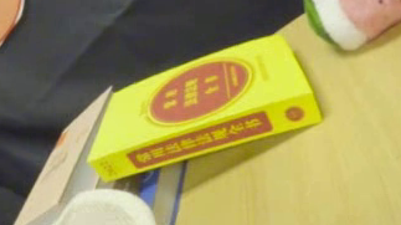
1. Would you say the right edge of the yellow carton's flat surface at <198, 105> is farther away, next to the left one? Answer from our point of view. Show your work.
Normal (right, down, forward): (-0.43, -0.75, -0.50)
Result: No
